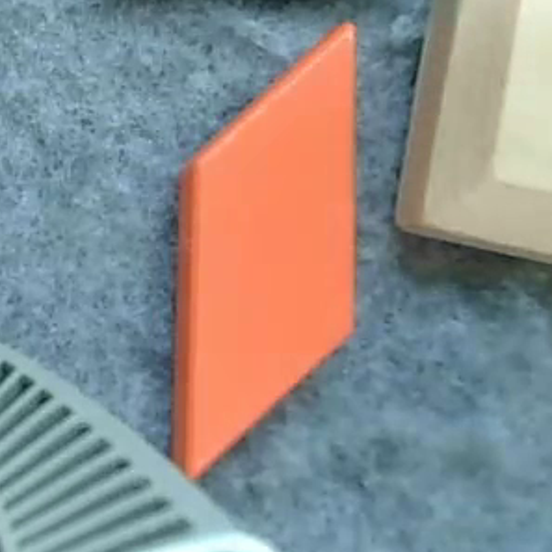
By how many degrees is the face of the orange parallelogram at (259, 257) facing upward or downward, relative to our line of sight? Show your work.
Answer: Normal (right, down, forward): (0.37, 0.01, -0.93)
Result: up by 1°
